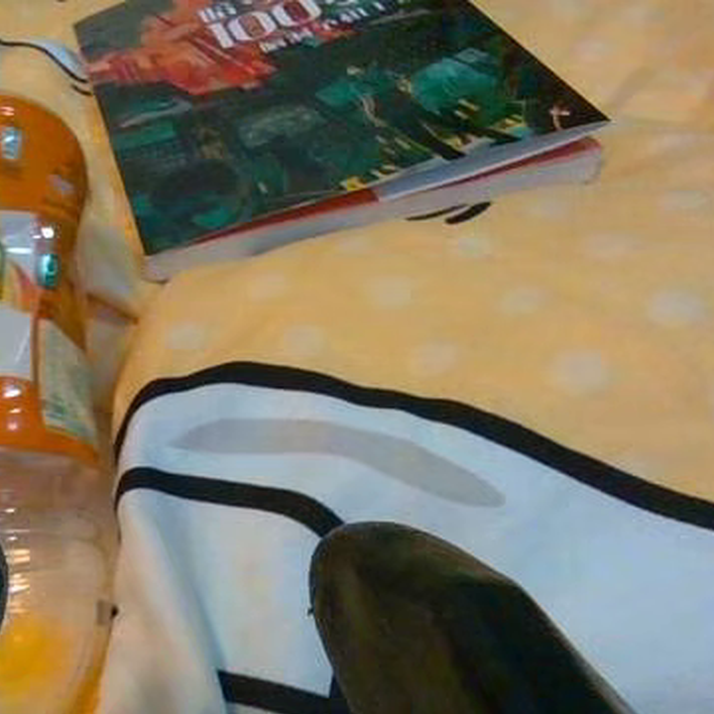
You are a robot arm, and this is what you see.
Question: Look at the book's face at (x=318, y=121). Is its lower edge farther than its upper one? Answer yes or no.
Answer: No.

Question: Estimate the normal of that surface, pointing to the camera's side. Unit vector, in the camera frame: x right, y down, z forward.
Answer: [-0.03, -0.70, -0.71]

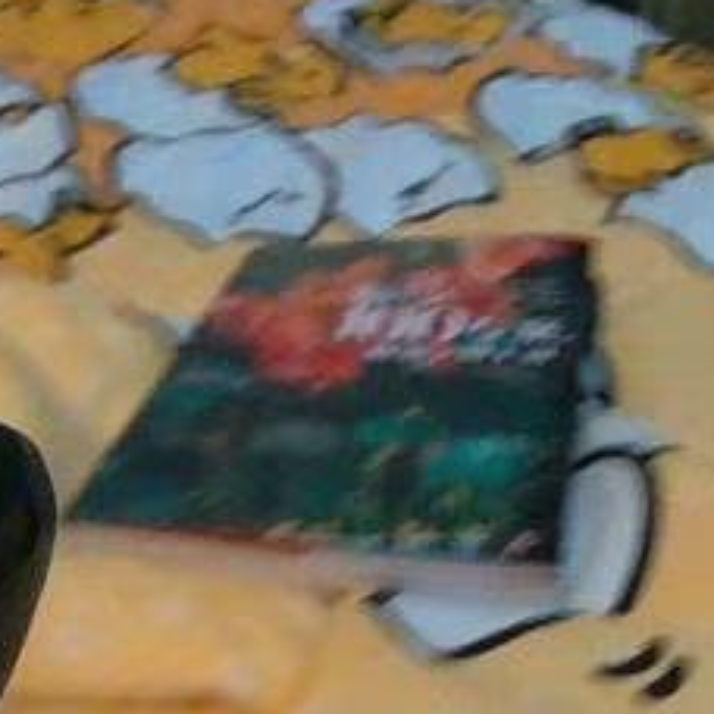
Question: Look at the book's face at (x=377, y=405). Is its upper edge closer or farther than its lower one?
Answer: Farther.

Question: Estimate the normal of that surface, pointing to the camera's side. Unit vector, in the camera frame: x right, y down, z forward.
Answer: [-0.06, -0.88, -0.48]

